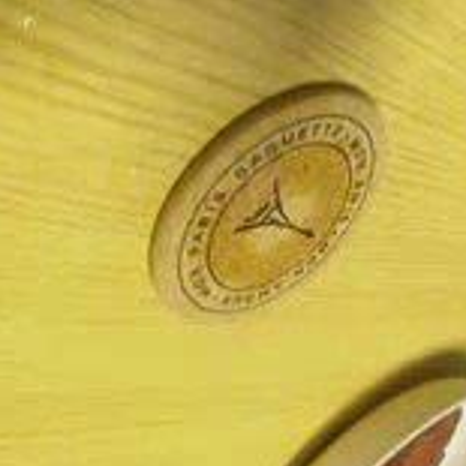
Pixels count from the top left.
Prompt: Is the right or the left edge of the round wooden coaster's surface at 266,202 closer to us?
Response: the left edge

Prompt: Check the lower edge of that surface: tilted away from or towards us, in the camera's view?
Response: away from us

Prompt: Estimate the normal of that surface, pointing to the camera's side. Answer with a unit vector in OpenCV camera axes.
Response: x=0.64, y=0.56, z=-0.53

